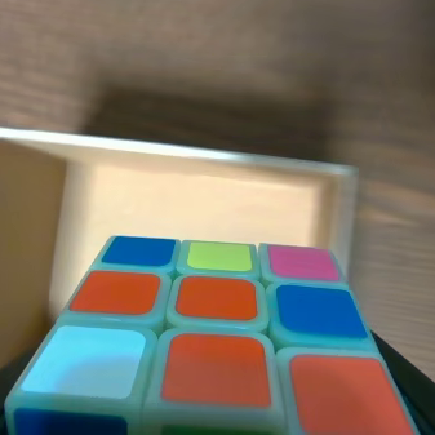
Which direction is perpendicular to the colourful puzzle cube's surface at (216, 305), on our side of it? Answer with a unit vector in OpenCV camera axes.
(0.04, -0.92, -0.40)

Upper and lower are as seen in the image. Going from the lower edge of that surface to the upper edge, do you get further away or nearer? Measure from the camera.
Further away.

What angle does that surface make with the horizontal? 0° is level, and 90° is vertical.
66°.

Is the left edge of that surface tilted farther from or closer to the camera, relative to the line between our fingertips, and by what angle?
Closer by 2°.

